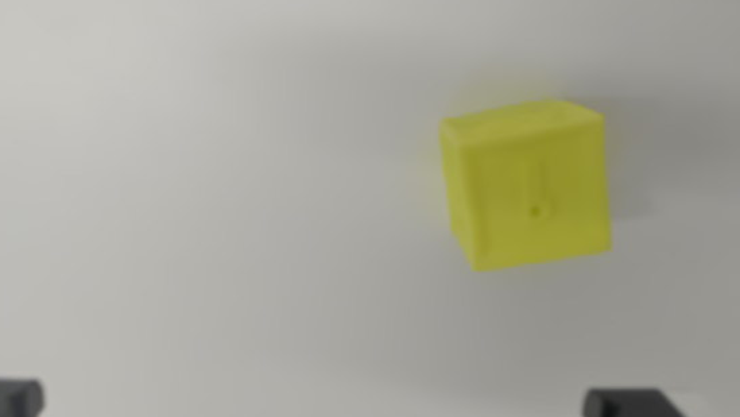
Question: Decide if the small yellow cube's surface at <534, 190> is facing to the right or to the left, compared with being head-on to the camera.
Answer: right

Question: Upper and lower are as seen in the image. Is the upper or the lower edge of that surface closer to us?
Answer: upper

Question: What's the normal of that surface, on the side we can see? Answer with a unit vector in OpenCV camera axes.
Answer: [0.08, 0.26, -0.96]

